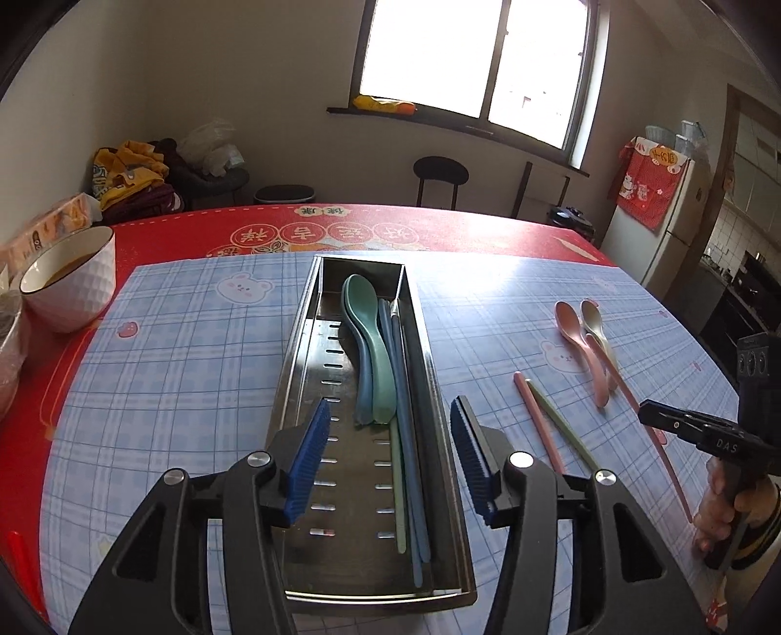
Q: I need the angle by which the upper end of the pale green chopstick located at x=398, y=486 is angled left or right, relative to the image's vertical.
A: 4 deg left
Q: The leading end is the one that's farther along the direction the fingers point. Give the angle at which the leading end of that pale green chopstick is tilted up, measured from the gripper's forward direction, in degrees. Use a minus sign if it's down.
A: 25
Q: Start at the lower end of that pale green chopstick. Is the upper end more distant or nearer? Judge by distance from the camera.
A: more distant
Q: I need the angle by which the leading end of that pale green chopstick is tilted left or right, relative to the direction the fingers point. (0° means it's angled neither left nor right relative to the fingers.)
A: 3 deg left
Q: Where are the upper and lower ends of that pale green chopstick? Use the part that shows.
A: x=393, y=417 and x=403, y=553
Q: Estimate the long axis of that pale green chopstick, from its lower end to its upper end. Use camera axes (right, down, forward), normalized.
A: x=-0.06, y=-0.63, z=0.78
